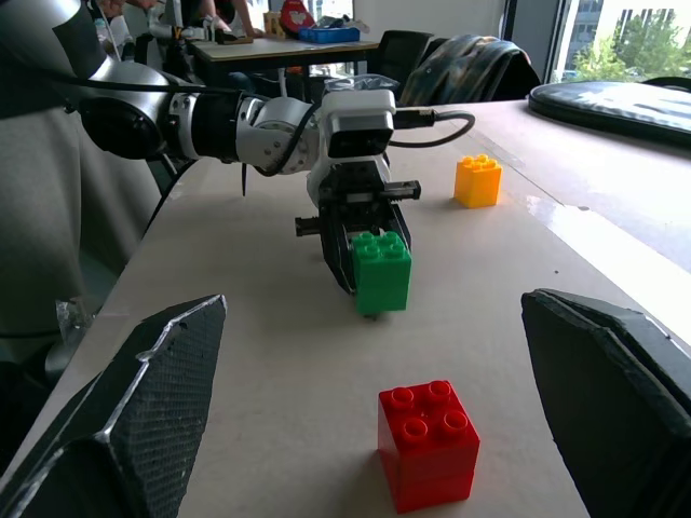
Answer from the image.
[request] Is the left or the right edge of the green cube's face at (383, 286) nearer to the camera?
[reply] the left edge
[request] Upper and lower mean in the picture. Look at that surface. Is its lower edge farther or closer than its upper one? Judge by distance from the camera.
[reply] farther
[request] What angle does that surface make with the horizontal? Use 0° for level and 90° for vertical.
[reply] 87 degrees
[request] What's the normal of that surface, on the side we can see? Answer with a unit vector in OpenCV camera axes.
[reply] [0.07, 0.56, -0.83]
